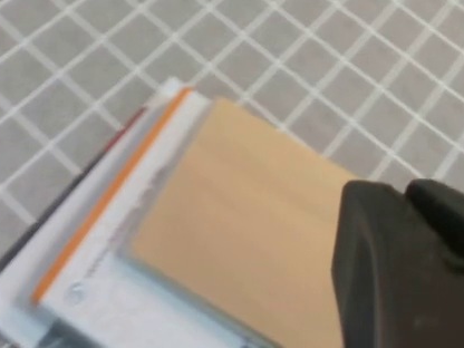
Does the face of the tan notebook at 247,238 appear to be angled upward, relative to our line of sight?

Yes

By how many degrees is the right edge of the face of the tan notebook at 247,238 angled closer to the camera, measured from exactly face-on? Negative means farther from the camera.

-19

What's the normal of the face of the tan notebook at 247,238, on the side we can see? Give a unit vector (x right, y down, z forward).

x=0.29, y=-0.40, z=-0.87

